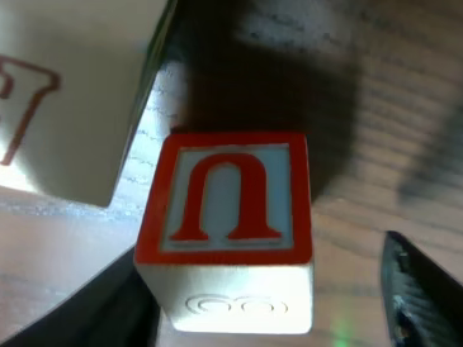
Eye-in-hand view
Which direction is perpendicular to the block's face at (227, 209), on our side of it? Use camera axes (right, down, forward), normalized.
x=-0.11, y=-0.55, z=-0.83

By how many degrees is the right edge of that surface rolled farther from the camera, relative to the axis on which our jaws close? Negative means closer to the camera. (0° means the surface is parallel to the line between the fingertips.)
-3

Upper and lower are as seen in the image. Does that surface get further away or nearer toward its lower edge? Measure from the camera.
Nearer

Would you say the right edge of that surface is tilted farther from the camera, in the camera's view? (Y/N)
N

